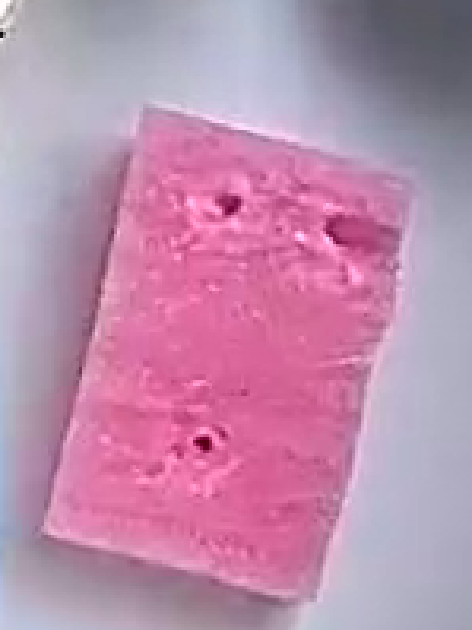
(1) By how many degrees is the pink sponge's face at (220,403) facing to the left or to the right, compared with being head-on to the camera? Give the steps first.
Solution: Normal (right, down, forward): x=0.08, y=-0.04, z=-1.00
Result: 4 degrees right
